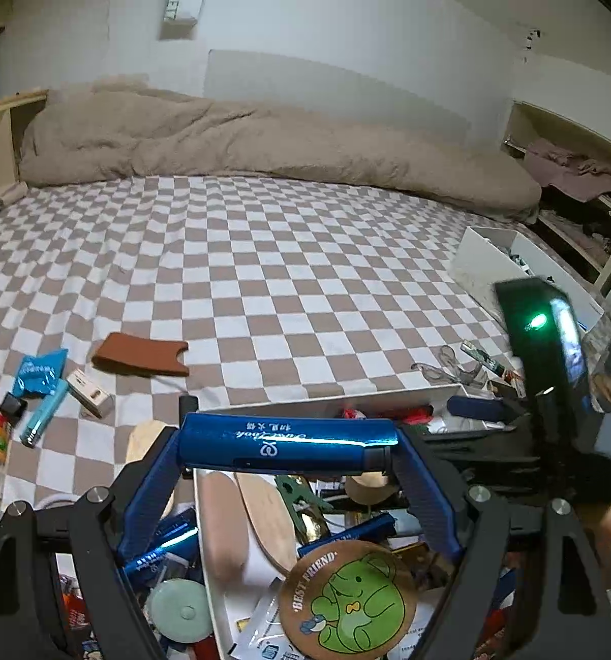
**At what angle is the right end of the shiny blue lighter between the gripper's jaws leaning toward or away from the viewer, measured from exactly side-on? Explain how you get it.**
Ends: right (397, 447); left (177, 438)
Axis, left to right (right, down, forward): x=1.00, y=0.05, z=0.07
Result: 2 degrees away.

